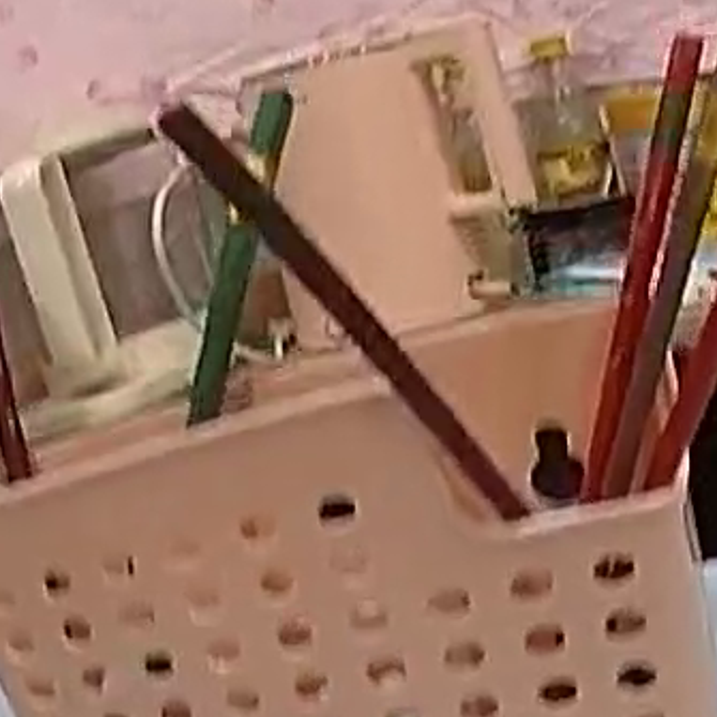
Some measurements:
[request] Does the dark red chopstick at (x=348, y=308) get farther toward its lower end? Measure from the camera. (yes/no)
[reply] yes
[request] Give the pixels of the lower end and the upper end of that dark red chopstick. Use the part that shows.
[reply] (x=521, y=521) and (x=167, y=108)
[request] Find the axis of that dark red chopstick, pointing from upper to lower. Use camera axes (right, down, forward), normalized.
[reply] (0.57, 0.71, 0.40)
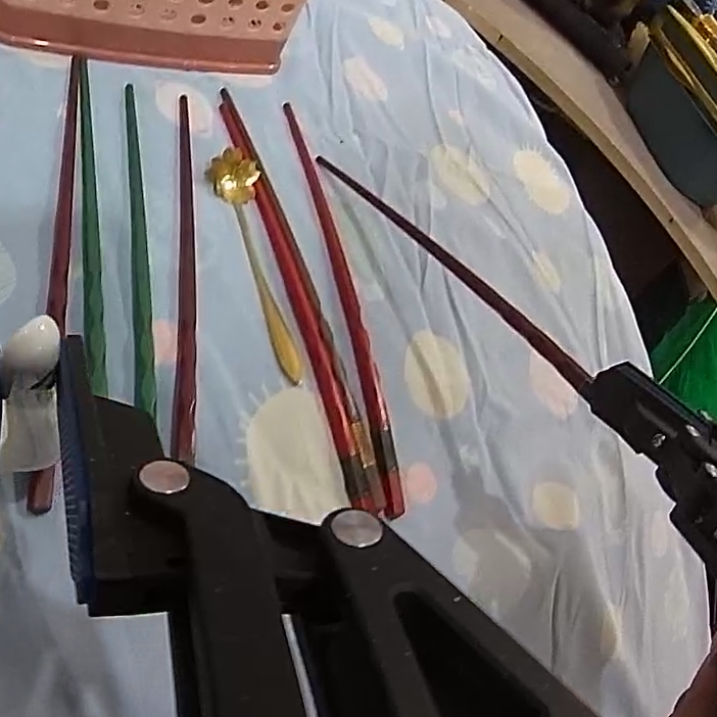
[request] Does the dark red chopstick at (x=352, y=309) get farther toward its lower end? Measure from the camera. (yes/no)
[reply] no
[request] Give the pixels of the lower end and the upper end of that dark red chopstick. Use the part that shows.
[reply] (x=395, y=518) and (x=285, y=104)
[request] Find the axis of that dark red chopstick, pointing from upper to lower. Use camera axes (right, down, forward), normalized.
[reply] (0.25, 0.90, -0.36)
